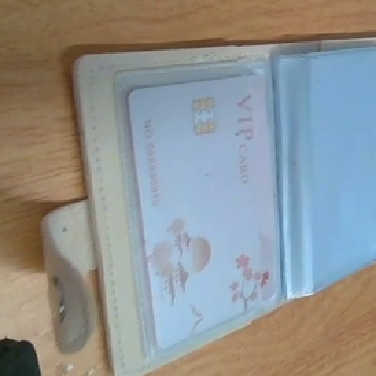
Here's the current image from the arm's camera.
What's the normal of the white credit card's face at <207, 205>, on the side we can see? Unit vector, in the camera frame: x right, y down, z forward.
[0.57, 0.17, -0.81]
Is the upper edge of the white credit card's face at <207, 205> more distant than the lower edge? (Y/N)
N
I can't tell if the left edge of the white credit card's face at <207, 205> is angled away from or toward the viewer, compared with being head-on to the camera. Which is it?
toward the viewer
